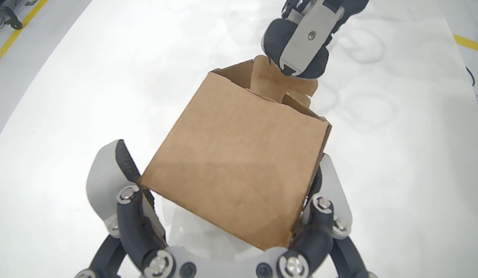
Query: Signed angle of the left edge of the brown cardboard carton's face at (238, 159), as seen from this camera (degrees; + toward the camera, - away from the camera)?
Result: 4
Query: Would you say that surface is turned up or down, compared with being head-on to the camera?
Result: Up.
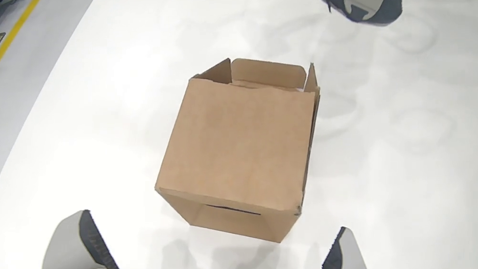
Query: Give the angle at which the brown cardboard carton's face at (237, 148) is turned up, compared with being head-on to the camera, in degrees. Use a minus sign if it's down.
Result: 33
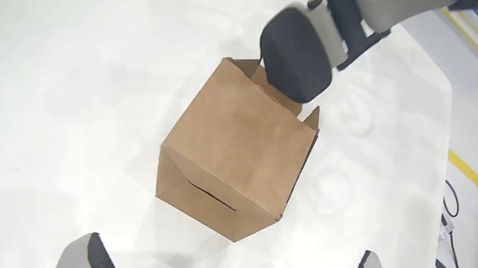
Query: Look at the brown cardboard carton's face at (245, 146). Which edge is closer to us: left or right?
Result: The left edge.
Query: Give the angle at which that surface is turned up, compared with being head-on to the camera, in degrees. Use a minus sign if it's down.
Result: 32
